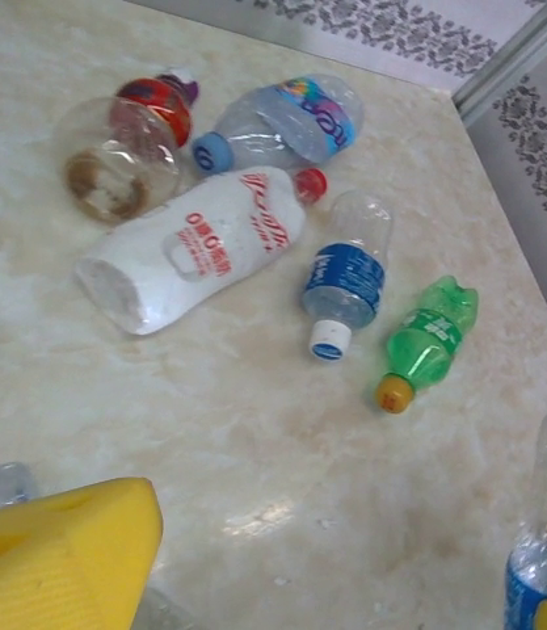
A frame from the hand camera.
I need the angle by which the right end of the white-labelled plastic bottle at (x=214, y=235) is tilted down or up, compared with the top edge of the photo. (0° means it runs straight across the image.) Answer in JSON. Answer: {"direction": "up", "degrees": 31}
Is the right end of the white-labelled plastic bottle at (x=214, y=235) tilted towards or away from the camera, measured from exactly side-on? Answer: away
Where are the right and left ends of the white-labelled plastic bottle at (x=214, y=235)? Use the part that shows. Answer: (x=321, y=172) and (x=96, y=305)
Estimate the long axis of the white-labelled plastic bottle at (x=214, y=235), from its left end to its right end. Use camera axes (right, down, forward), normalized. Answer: x=0.56, y=-0.51, z=0.65
